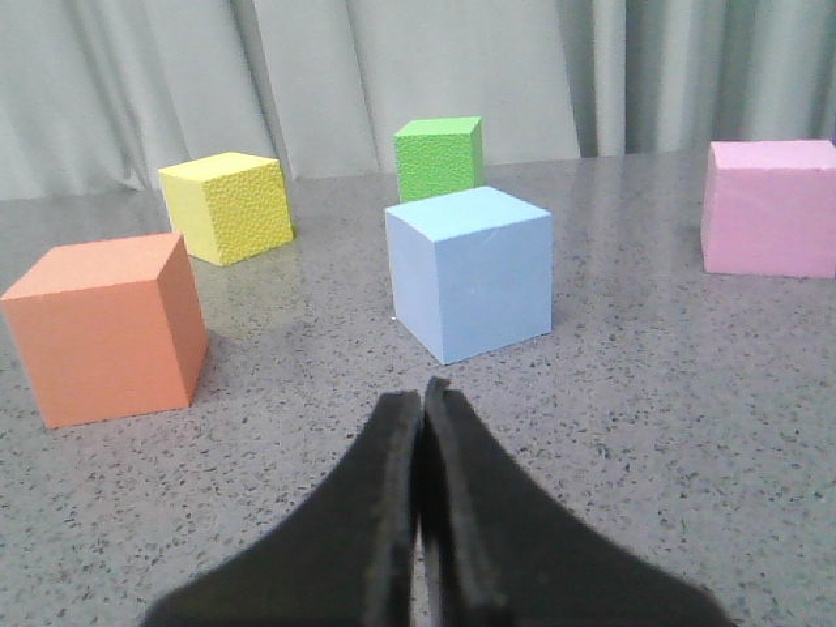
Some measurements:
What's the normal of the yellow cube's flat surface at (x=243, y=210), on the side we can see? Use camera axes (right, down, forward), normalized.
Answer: [0.72, 0.26, -0.64]
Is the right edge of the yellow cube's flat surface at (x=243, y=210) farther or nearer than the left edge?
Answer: Farther
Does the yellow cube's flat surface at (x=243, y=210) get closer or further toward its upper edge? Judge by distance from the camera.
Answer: Closer
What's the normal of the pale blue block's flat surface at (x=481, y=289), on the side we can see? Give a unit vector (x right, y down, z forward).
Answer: [0.39, 0.38, -0.84]
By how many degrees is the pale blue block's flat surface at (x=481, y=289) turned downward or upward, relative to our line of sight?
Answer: Down by 23°
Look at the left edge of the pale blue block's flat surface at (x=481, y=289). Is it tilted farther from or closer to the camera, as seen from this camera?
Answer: Closer
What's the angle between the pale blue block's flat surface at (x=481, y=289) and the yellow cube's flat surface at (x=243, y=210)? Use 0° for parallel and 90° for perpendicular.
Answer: 23°
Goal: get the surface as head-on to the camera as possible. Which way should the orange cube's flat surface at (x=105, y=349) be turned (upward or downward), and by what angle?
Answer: Turn it up by 29°
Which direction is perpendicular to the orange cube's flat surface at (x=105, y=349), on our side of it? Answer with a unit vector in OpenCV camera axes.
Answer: [0.17, 0.44, -0.88]
